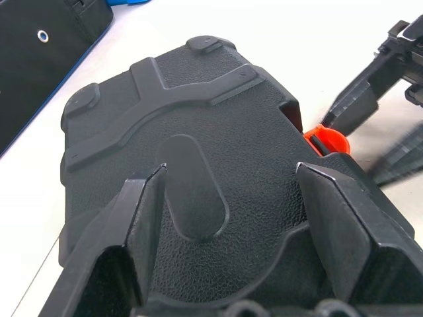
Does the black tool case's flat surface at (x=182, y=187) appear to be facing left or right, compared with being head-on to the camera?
left
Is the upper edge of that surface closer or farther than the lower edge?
farther
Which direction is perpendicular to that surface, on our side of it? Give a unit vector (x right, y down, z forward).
x=-0.29, y=-0.55, z=-0.78
